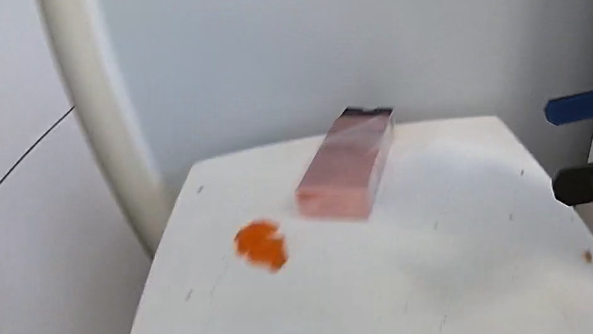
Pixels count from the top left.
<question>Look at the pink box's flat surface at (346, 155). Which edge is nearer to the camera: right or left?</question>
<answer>The right edge.</answer>
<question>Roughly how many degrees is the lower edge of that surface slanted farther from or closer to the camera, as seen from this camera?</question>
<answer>59 degrees closer to the camera.</answer>
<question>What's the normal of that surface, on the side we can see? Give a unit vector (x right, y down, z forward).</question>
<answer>(-0.18, -0.84, -0.51)</answer>
